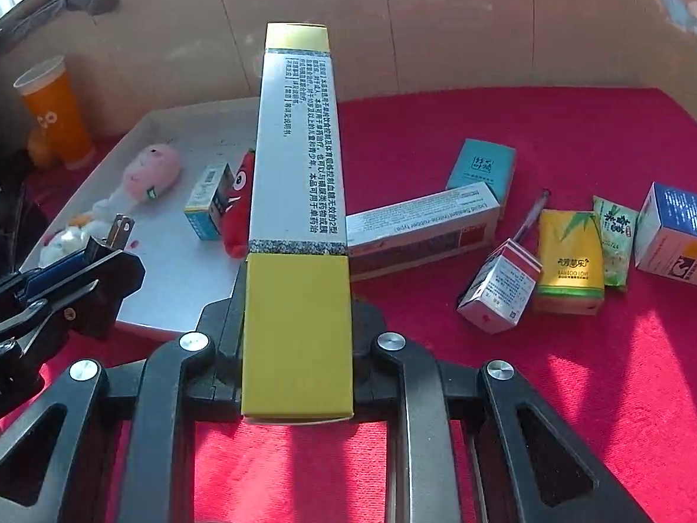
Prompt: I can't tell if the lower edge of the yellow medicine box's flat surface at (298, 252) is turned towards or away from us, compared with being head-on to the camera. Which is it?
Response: Towards us

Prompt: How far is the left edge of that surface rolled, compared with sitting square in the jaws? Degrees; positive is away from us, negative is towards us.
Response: 1

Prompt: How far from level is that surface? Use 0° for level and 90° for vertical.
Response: 22 deg

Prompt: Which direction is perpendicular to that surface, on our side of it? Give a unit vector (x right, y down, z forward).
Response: (0.14, -0.34, -0.93)

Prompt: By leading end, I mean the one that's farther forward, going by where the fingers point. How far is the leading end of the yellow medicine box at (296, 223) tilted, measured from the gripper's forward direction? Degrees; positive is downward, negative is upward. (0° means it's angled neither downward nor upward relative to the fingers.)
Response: -44

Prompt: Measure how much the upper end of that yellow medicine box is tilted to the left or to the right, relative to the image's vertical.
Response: 0 deg

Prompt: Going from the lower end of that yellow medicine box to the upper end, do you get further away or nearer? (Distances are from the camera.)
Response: Further away

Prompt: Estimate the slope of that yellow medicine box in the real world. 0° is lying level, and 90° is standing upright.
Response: 17 deg

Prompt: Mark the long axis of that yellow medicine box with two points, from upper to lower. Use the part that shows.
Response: (296, 22) and (295, 423)

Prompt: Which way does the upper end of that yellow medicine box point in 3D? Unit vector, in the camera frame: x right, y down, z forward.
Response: (-0.06, -0.94, 0.34)

